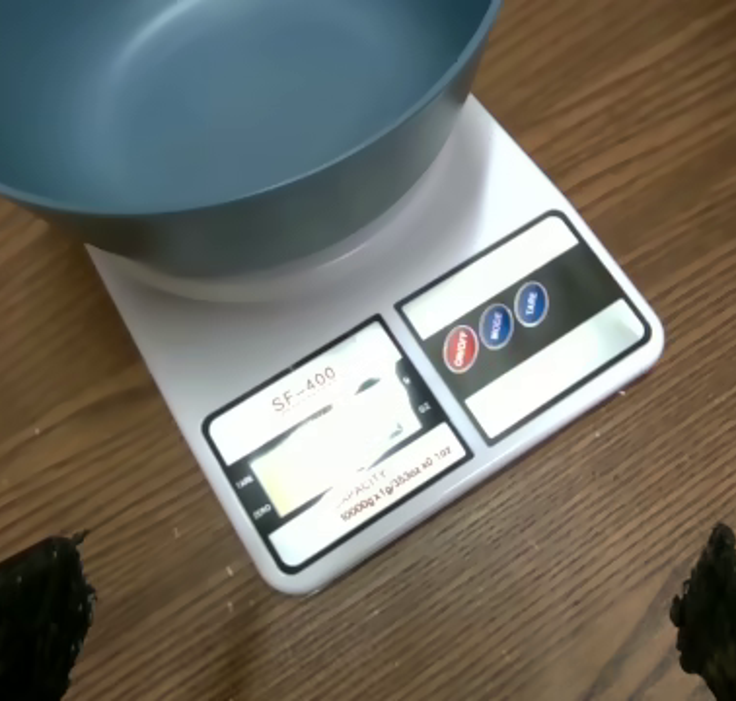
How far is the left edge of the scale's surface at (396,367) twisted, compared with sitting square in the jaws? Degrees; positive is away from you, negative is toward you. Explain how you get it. Normal (right, down, forward): x=-0.04, y=-0.29, z=-0.96
Line between the fingertips: x=1.00, y=0.01, z=-0.04
Result: 0
